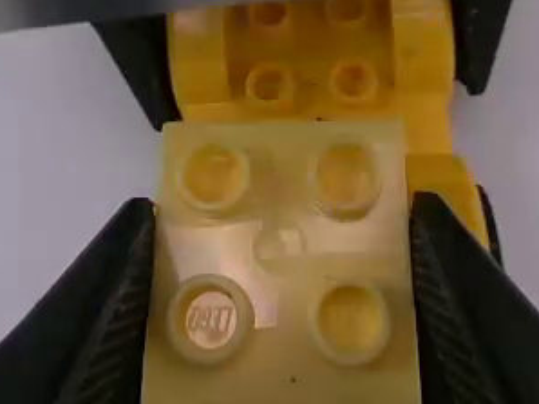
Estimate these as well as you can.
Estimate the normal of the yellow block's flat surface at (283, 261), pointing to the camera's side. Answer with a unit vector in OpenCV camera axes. [-0.04, -0.19, -0.98]
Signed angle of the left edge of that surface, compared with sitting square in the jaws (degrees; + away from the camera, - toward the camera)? 1
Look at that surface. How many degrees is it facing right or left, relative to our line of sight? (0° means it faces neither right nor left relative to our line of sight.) 1° left
